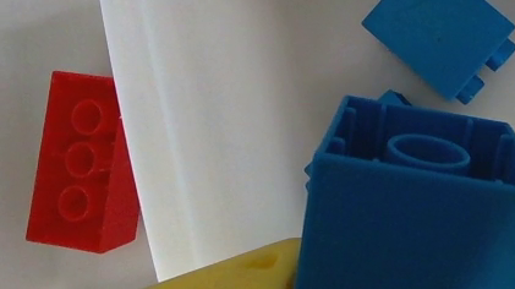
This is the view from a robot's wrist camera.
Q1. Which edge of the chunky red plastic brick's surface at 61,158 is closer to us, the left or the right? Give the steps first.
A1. Normal (right, down, forward): x=-0.34, y=0.04, z=-0.94
Result: the right edge

